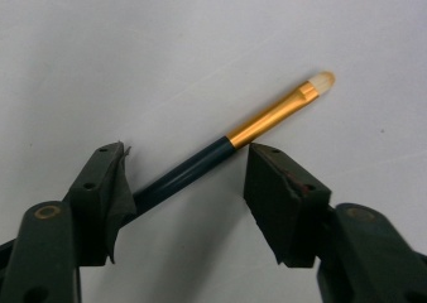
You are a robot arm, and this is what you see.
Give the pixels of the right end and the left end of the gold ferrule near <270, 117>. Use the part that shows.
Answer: <314, 87> and <232, 143>
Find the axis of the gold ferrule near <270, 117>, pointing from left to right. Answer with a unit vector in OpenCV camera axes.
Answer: [0.82, -0.57, -0.03]
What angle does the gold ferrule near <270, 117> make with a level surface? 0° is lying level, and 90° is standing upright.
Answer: 5 degrees
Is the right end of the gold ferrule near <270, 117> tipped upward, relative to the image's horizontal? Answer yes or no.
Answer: Yes
